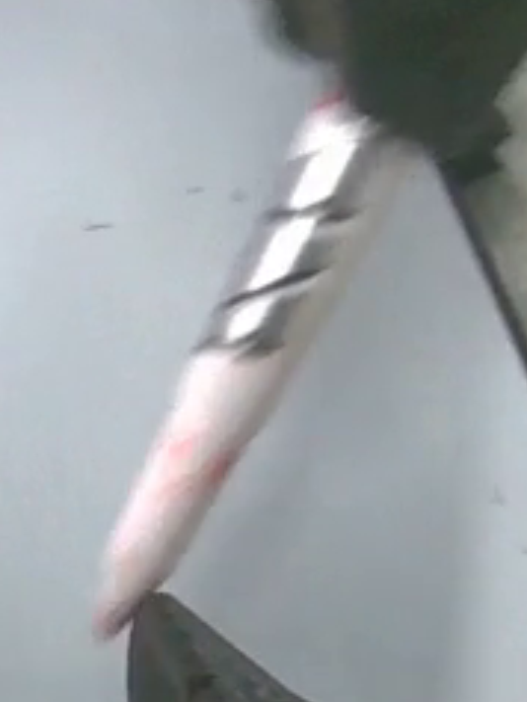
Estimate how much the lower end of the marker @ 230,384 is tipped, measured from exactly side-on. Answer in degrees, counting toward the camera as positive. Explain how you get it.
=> Ends: lower 93,635; upper 376,116
Axis, upper to lower (right, down, forward): [-0.44, 0.82, 0.36]
Result: -24
